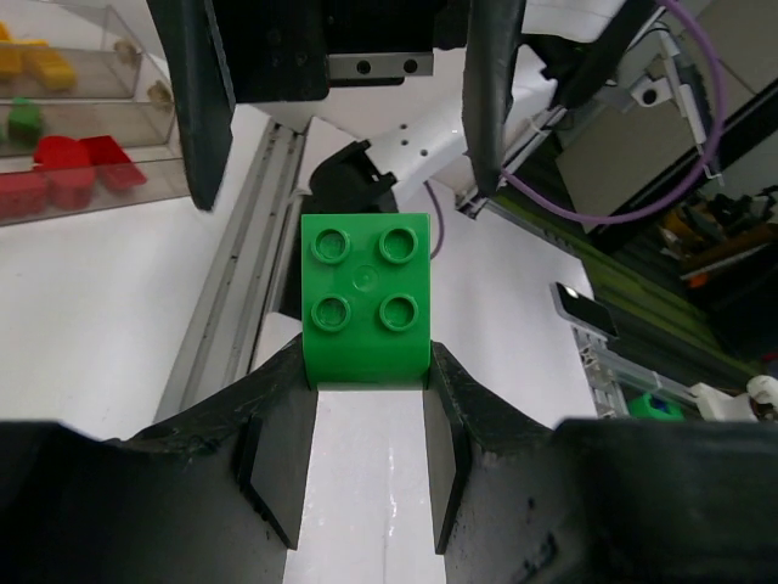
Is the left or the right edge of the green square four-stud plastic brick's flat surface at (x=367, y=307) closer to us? Right.
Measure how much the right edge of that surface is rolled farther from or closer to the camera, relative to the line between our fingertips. Closer by 6°.
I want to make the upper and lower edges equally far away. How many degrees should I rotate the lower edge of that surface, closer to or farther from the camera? Turn it closer to the camera by 2°.
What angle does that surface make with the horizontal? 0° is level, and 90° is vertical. 54°.
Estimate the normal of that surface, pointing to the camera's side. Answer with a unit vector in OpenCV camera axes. [-0.10, 0.01, -0.99]
